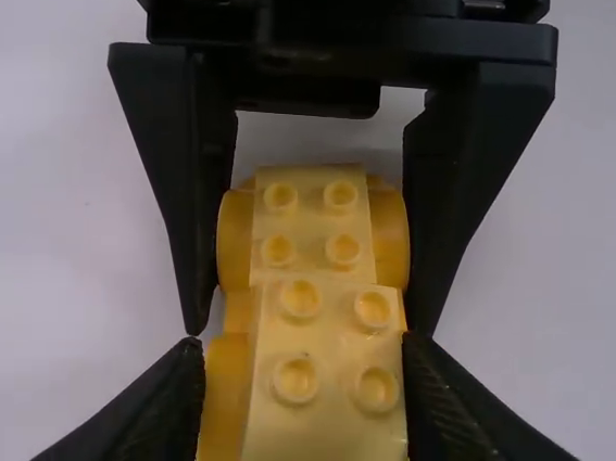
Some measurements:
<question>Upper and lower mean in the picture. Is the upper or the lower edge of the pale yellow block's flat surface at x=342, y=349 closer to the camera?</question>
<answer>lower</answer>
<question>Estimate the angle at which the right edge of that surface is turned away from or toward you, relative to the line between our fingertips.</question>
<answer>away by 4°</answer>
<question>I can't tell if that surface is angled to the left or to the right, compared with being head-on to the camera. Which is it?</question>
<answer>right</answer>
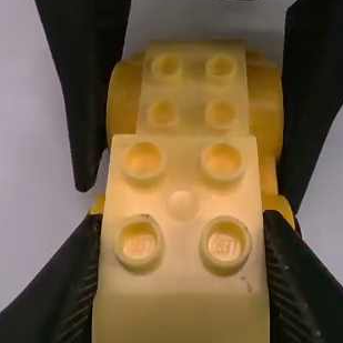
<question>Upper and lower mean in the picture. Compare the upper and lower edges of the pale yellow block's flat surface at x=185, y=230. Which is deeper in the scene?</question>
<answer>upper</answer>
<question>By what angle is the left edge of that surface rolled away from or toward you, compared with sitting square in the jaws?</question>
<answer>0°</answer>
